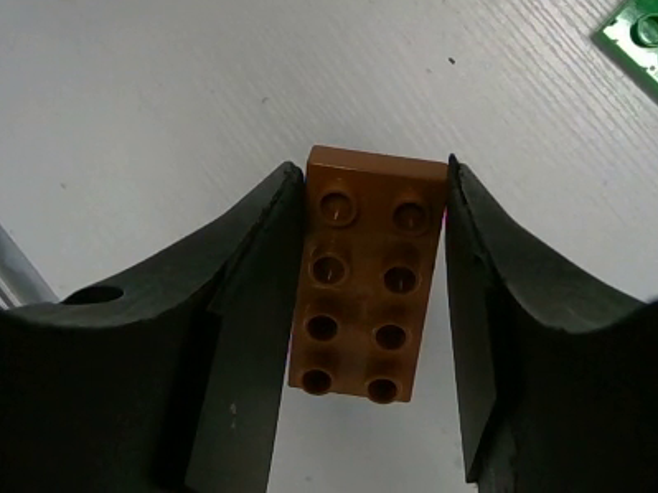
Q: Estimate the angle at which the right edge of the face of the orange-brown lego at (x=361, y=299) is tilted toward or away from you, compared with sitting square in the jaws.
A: 0°
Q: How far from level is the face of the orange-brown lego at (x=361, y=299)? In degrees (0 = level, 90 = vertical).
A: 18°
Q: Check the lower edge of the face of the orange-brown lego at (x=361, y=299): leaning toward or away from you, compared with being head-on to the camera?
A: away
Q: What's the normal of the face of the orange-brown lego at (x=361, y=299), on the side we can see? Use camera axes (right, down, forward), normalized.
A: (-0.10, 0.52, -0.85)
